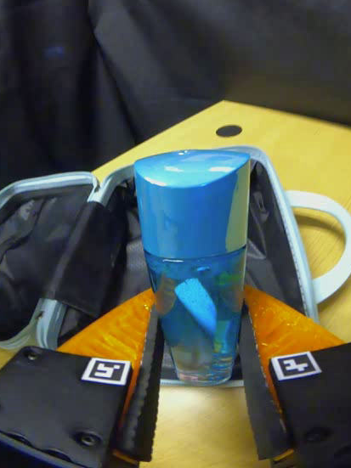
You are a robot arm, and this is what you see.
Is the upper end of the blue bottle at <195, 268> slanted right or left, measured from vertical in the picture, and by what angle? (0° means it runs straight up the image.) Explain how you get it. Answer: Ends: upper <190, 150>; lower <202, 384>
Result: Left by 3 deg.
